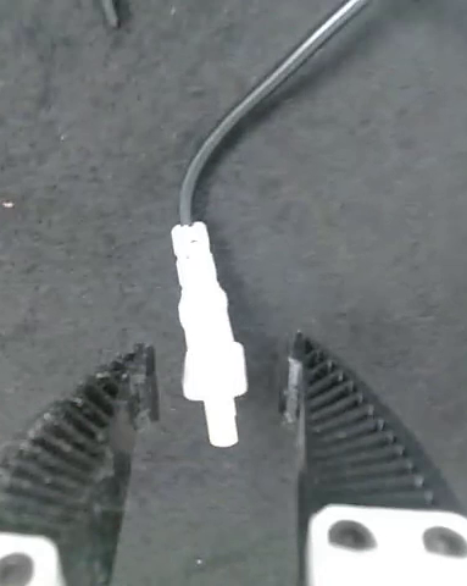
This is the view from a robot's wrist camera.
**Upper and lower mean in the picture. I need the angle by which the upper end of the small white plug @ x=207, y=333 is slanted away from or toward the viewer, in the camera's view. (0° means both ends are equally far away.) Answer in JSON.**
{"direction": "toward", "degrees": 5}

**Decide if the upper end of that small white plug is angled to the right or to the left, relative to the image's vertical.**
Left.

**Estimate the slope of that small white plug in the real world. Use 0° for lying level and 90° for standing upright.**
25°.

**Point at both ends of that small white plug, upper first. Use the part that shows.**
x=189, y=223 and x=225, y=446

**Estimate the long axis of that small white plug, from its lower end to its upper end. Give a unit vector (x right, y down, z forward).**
[-0.16, -0.99, -0.02]

